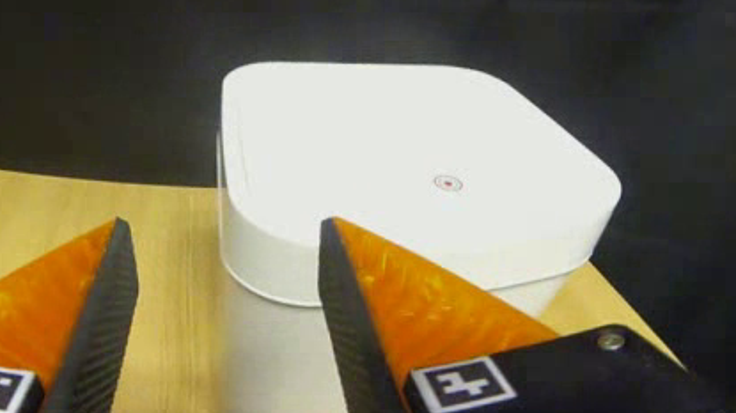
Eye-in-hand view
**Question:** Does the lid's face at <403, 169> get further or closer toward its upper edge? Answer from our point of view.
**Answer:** Further

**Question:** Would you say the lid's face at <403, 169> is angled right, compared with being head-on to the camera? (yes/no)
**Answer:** Yes

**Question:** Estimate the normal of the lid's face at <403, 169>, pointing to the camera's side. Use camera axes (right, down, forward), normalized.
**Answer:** (0.19, -0.77, -0.62)

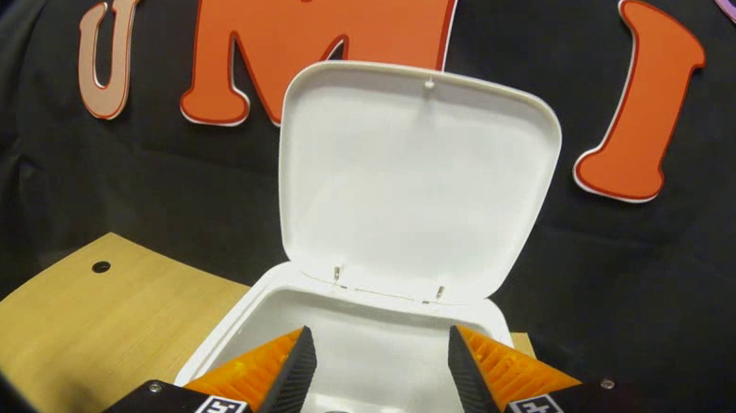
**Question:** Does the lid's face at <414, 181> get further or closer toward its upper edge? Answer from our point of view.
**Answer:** Closer

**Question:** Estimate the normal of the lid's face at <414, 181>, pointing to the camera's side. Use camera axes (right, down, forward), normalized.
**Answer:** (-0.22, 0.45, -0.86)

